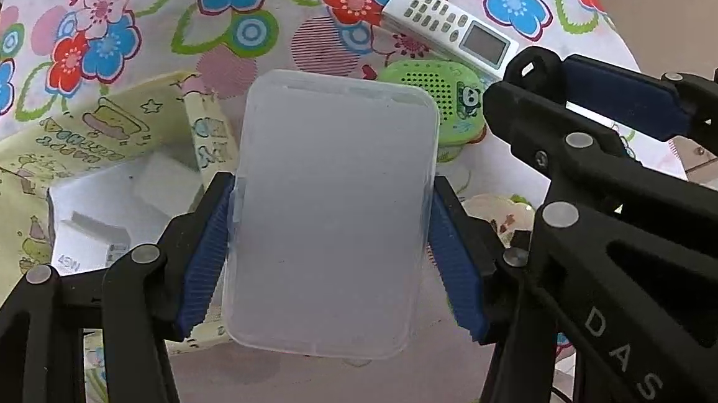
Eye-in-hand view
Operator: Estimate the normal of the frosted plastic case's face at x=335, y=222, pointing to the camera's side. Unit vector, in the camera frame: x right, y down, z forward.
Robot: [0.10, 0.08, -0.99]
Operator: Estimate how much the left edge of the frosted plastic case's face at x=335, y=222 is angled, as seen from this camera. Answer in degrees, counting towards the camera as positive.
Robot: 2
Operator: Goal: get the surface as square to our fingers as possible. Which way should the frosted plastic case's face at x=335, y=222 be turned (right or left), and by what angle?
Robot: 0°
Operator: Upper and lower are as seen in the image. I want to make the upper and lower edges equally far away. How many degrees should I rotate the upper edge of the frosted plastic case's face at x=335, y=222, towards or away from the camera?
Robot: Turn it 8° away from the camera
